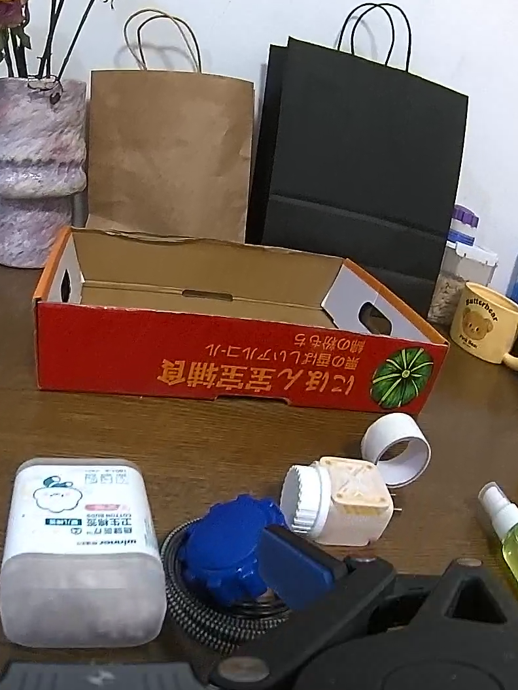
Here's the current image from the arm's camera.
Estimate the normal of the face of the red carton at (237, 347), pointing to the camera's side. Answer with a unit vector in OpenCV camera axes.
(0.23, 0.50, -0.83)
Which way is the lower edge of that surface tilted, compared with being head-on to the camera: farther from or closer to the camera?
Farther from the camera
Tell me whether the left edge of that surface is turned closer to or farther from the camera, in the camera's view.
Closer to the camera
